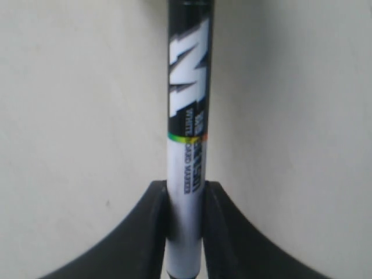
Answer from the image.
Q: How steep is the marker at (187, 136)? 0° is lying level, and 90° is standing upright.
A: 0°
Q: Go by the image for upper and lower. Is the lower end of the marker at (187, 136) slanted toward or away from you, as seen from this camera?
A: away from me
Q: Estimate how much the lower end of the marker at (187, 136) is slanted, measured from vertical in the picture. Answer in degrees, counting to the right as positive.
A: -2
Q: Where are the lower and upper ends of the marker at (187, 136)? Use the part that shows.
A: (182, 278) and (192, 0)
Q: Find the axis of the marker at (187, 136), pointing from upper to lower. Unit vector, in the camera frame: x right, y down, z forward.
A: (-0.03, 0.93, 0.36)
